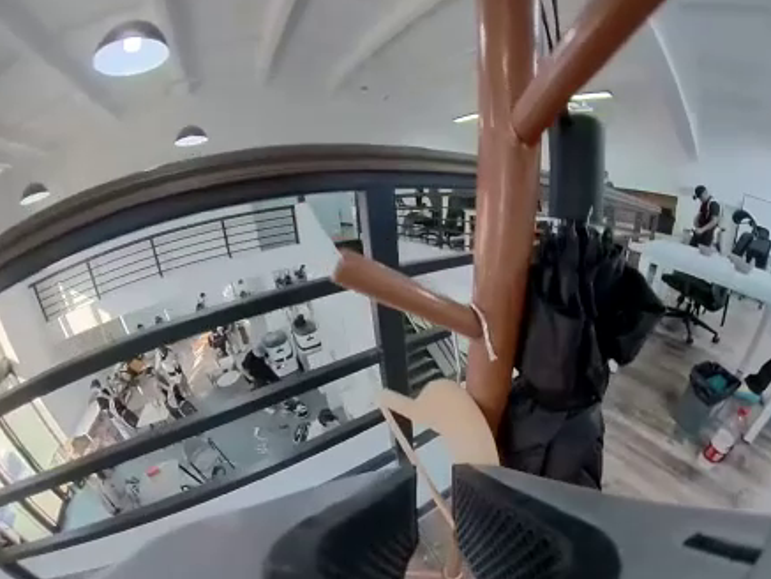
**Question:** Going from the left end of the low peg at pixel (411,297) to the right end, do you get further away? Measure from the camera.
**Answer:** Yes.

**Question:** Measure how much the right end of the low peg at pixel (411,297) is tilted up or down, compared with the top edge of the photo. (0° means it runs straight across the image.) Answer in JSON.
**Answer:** {"direction": "down", "degrees": 24}

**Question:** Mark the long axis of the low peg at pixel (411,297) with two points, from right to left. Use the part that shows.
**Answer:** (484,330) and (336,264)

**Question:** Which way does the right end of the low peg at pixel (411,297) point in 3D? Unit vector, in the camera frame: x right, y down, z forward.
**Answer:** (0.88, 0.39, 0.28)

